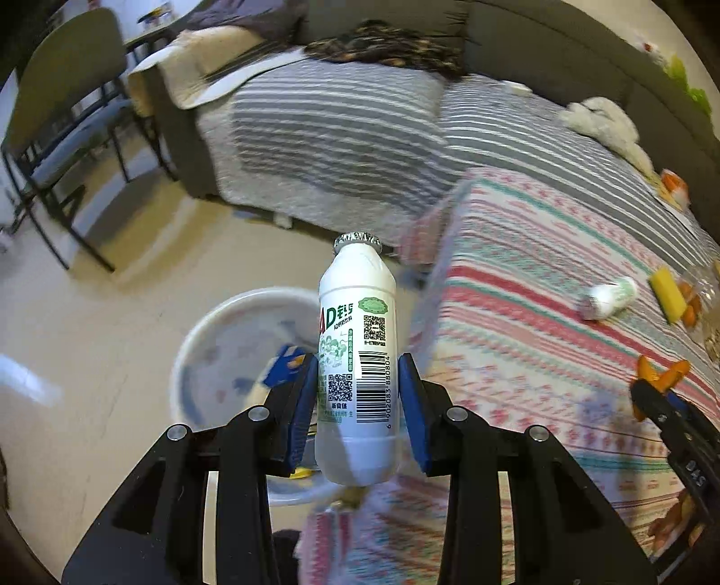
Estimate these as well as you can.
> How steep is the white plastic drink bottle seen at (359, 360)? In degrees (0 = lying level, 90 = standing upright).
9°.
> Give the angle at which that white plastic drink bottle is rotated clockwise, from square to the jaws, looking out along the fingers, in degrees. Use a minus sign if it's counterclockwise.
-1
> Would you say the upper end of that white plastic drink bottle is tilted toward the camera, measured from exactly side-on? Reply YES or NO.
NO
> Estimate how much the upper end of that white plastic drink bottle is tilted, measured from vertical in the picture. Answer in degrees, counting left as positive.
1
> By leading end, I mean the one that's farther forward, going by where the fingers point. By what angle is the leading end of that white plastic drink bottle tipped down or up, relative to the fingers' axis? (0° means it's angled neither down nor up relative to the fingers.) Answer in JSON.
{"direction": "up", "degrees": 53}
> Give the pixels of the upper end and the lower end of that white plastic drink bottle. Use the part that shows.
(357, 231) and (361, 487)
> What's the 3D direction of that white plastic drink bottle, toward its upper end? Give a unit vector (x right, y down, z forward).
(-0.02, -0.93, 0.37)
